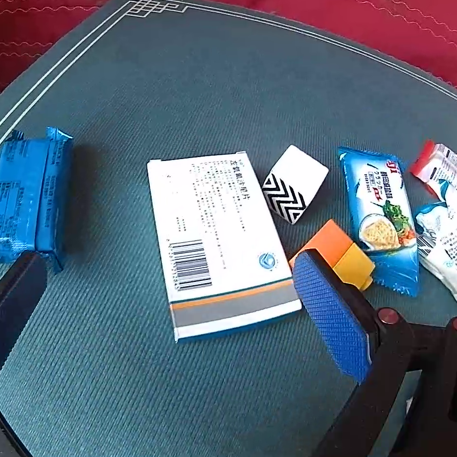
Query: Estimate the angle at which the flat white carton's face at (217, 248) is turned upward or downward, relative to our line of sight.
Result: Up by 23 deg.
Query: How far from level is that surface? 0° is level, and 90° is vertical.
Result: 1 deg.
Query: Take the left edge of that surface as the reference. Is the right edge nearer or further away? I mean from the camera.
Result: Further away.
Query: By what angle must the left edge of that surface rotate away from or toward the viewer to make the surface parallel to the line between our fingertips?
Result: Turn it away from the viewer by 1 deg.
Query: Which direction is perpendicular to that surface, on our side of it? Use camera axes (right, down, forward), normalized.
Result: [0.19, -0.44, -0.88]
